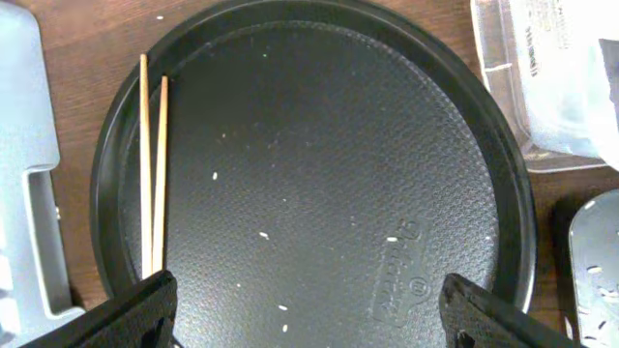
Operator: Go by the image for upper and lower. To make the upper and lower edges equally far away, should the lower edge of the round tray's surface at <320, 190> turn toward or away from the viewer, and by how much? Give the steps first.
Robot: Normal (right, down, forward): [-0.30, 0.08, -0.95]
Result: turn it 8 deg toward the viewer
